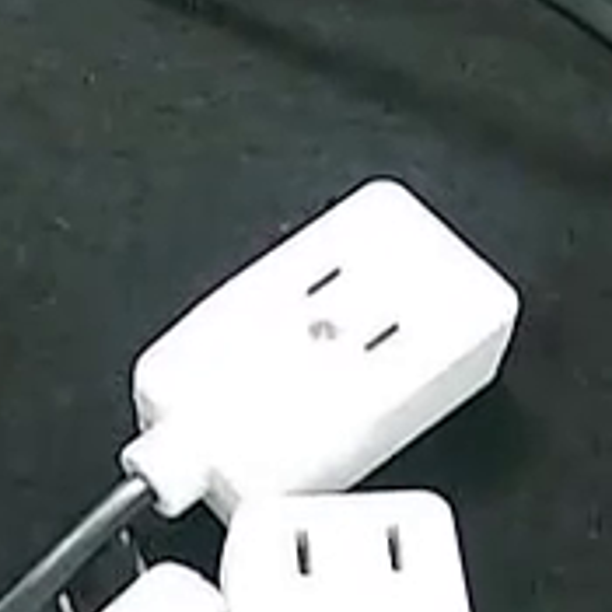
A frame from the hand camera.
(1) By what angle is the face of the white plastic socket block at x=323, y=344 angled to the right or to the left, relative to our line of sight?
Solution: 2° left
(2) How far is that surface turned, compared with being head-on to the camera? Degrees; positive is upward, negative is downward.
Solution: 28
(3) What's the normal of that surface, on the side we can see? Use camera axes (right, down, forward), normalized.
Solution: (-0.04, -0.50, -0.87)
